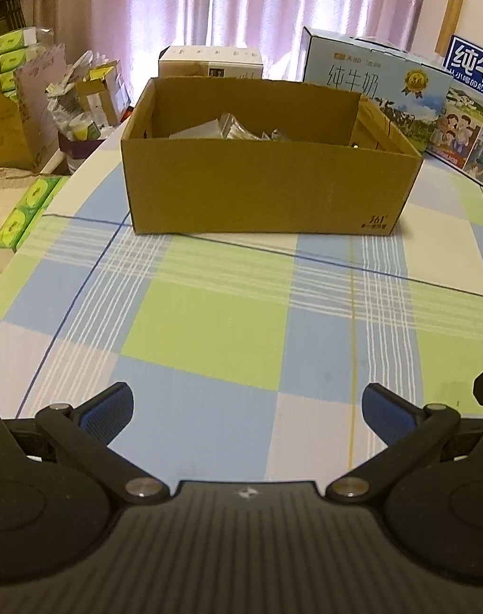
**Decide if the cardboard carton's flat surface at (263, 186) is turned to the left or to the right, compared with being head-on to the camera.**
right

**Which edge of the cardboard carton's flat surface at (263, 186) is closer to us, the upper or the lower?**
upper

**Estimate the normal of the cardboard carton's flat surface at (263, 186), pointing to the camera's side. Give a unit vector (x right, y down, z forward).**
x=0.09, y=0.82, z=-0.56

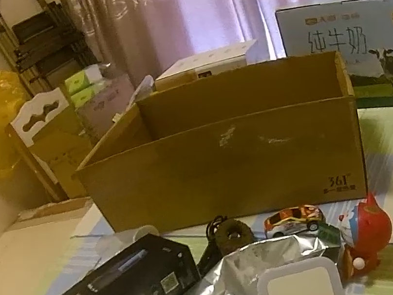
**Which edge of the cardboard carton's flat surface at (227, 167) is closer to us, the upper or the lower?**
upper

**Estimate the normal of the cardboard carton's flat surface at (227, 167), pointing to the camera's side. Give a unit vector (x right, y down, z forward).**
x=-0.21, y=0.50, z=-0.84

